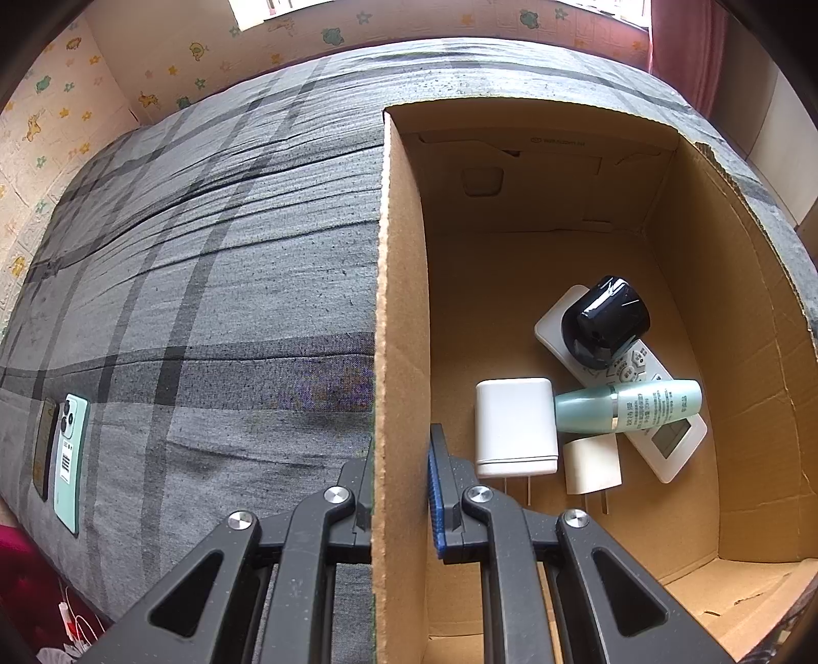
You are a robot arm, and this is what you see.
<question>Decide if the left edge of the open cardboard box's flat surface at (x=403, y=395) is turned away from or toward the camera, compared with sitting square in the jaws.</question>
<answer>Toward.</answer>
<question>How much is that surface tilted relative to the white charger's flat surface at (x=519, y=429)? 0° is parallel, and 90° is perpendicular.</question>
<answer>78°.</answer>
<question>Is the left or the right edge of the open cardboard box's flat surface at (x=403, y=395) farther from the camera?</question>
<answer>Right.</answer>
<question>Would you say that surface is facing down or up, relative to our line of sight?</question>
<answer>Up.</answer>
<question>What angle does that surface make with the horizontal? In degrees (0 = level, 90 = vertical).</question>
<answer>74°.</answer>
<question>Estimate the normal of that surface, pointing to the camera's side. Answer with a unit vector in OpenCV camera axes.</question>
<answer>(0.93, -0.18, -0.31)</answer>
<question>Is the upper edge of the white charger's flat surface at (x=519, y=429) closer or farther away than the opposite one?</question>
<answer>Farther away.</answer>
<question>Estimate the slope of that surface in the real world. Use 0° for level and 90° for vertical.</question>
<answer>4°.</answer>
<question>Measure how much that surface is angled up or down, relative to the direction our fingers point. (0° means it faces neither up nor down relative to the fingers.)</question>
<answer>41° up.</answer>
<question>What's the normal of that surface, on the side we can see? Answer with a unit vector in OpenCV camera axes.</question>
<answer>(-0.16, -0.48, -0.86)</answer>
